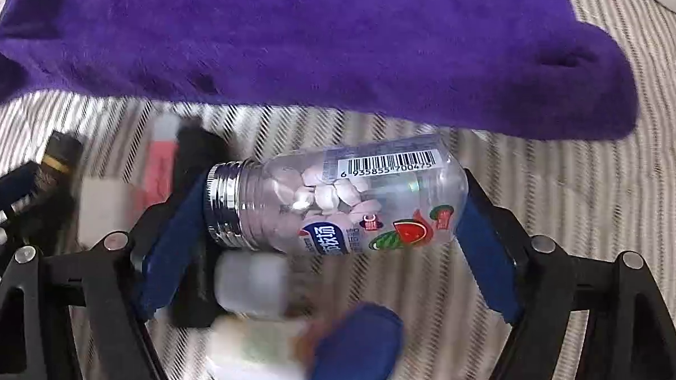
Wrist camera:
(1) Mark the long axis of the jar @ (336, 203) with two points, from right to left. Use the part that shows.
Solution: (467, 187) and (205, 206)
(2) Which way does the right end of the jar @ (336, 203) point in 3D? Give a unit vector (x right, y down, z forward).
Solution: x=0.99, y=-0.08, z=-0.15
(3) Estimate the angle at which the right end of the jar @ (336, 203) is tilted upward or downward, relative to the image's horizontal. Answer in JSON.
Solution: {"direction": "up", "degrees": 4}
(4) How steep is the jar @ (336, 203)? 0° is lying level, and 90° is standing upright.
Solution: 4°
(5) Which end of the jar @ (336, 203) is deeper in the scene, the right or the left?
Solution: left
